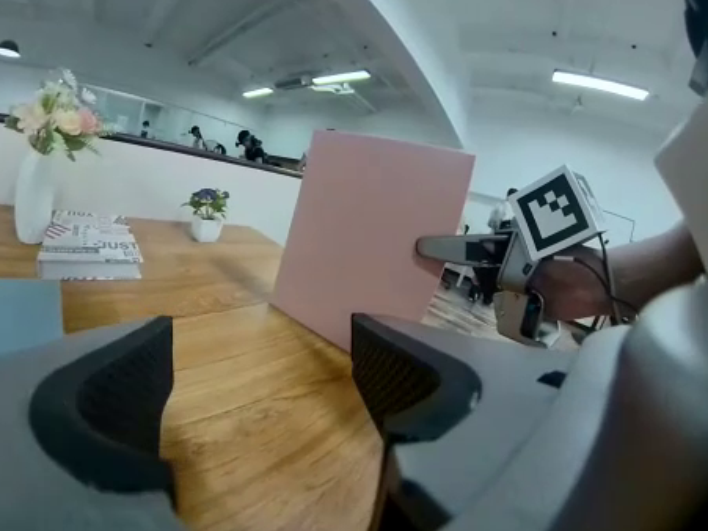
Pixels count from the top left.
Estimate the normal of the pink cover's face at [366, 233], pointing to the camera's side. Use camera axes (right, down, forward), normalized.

x=-0.35, y=0.17, z=-0.92

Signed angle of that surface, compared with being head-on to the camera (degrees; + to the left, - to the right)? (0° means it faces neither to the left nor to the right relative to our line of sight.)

17

